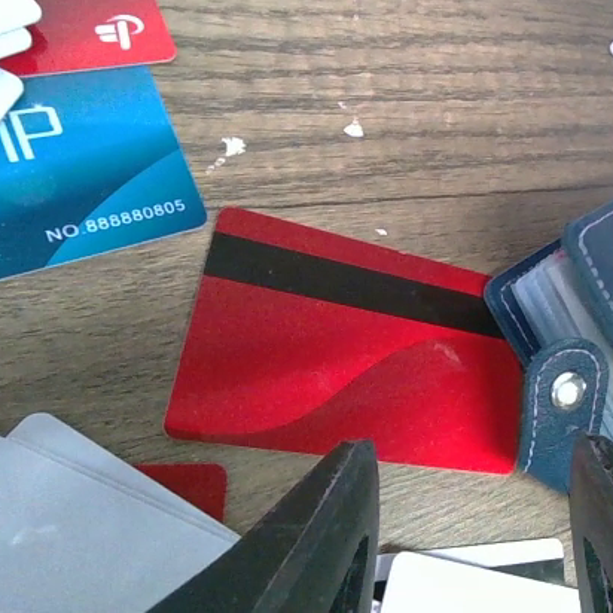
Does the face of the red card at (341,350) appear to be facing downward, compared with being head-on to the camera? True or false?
false
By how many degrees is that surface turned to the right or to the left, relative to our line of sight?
17 deg right
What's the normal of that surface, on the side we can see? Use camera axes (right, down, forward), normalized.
x=0.23, y=-0.23, z=-0.95
